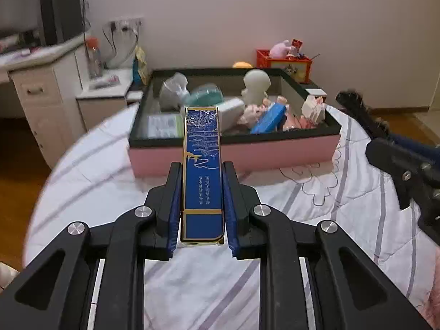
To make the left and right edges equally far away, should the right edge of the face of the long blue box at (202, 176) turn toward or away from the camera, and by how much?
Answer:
turn it toward the camera by 1 degree
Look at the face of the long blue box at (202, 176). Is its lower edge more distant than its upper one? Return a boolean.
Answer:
false
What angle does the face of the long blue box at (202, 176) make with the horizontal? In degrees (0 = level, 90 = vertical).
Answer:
21 degrees
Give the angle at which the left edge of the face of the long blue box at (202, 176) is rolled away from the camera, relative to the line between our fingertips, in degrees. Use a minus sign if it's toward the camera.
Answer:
0
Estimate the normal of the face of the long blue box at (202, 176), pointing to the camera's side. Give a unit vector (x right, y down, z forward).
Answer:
[0.09, -0.43, -0.90]
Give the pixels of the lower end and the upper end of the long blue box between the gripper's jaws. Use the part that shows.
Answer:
(203, 243) and (201, 107)
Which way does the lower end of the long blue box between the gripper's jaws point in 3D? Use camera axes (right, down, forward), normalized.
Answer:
[0.06, 0.90, -0.42]
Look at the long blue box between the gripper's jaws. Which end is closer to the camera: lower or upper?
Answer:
the lower end
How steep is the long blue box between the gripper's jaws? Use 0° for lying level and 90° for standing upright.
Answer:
21 degrees
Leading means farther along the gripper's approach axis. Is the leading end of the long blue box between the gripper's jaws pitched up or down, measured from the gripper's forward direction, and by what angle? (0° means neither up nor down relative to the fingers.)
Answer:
up by 35 degrees
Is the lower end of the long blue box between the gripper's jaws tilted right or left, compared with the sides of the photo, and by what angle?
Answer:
right by 1 degree
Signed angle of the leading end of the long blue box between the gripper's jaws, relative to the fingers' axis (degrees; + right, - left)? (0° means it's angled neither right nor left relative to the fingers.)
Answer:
0
